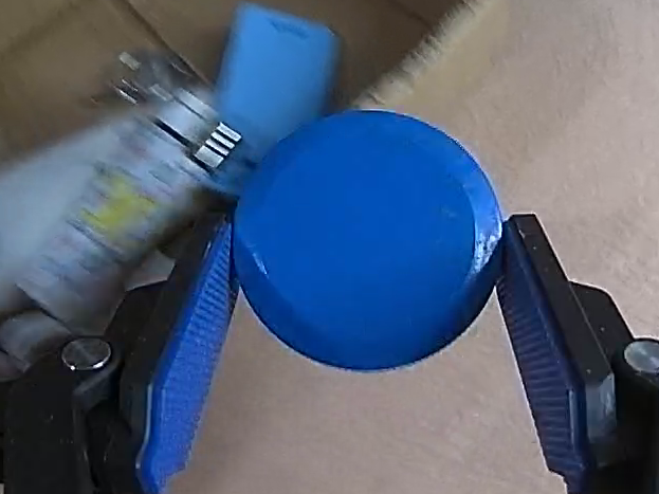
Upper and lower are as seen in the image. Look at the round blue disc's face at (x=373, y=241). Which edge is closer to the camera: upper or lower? lower
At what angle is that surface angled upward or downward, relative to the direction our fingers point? 40 degrees up
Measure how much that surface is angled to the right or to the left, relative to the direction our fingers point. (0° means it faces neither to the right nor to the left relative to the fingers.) 2 degrees left
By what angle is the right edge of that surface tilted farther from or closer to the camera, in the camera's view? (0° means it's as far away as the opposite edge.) 1 degree closer
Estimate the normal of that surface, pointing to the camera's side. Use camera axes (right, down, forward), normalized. x=-0.08, y=-0.16, z=-0.98
